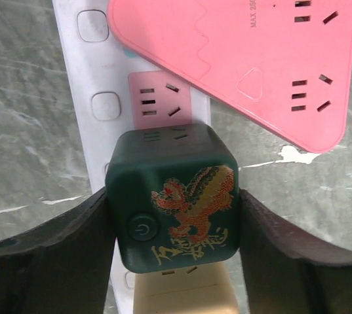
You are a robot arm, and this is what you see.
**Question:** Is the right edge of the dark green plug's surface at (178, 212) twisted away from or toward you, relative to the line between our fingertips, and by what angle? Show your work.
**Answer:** Normal (right, down, forward): x=0.05, y=0.31, z=-0.95
Line between the fingertips: x=1.00, y=0.01, z=-0.06
Result: 6° away

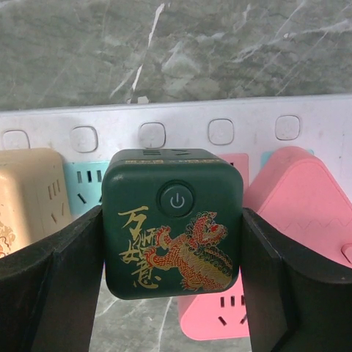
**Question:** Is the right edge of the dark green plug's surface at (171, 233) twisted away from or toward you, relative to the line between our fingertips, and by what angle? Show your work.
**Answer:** Normal (right, down, forward): x=0.08, y=0.20, z=-0.98
Line between the fingertips: x=1.00, y=0.00, z=-0.04
Result: 7° away

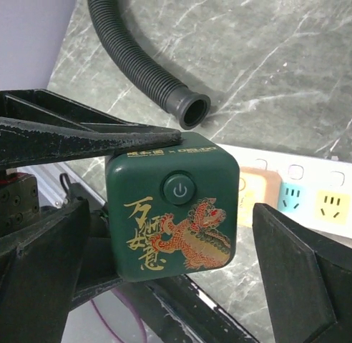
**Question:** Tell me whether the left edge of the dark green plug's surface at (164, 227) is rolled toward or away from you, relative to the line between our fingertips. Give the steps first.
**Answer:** Normal (right, down, forward): x=0.18, y=0.25, z=-0.95
Line between the fingertips: x=1.00, y=0.00, z=-0.03
Result: toward

